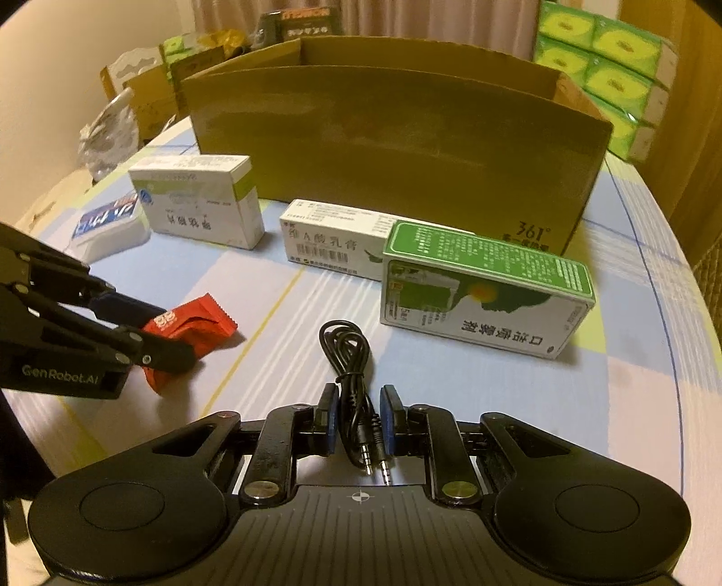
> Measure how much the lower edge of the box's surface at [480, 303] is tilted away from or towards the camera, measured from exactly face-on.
away by 45 degrees
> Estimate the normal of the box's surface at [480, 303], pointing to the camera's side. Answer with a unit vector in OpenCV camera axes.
x=-0.28, y=0.68, z=-0.67
